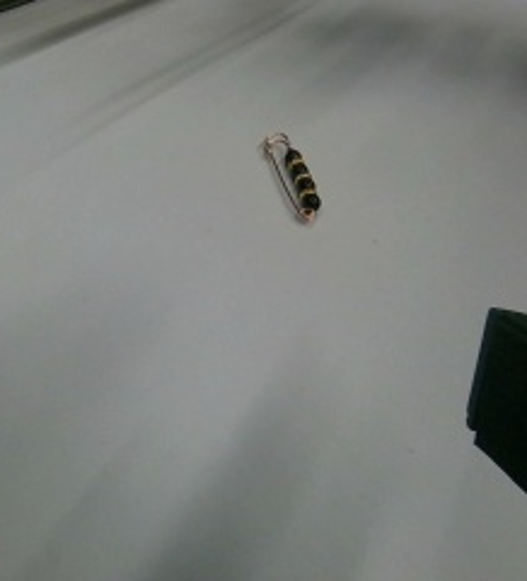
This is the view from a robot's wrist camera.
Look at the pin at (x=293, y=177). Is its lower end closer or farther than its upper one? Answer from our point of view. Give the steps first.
Ends: lower (x=315, y=219); upper (x=272, y=135)
Axis, upper to lower (right, down, forward): (0.28, 0.76, -0.59)
Result: Closer
